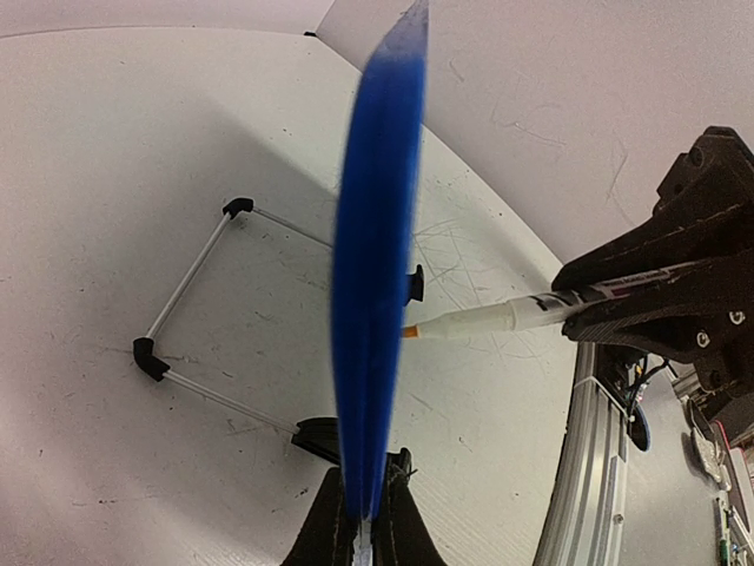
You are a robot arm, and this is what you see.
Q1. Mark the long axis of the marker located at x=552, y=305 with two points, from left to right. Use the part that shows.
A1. x=403, y=338 and x=699, y=265

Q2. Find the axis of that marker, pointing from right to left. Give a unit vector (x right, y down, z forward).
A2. (-0.97, 0.21, 0.13)

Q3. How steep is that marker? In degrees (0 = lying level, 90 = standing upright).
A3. 46°

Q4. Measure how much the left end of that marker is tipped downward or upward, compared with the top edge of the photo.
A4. 14° down

